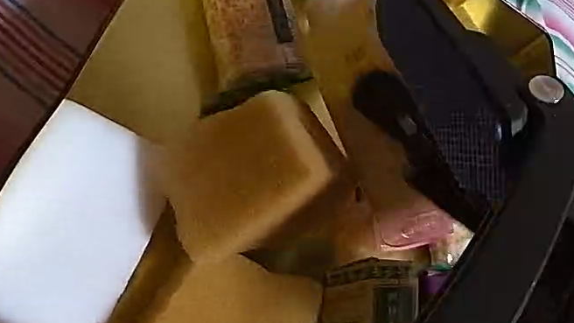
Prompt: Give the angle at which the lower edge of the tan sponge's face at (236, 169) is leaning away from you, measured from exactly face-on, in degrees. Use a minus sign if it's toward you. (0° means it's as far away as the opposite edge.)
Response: -2

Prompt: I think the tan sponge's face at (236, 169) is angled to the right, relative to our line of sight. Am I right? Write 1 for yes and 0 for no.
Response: 0

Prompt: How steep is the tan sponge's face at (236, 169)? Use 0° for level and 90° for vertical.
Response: 65°.

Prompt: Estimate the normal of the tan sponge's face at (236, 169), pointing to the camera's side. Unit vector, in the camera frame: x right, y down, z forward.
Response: (-0.49, -0.02, -0.87)

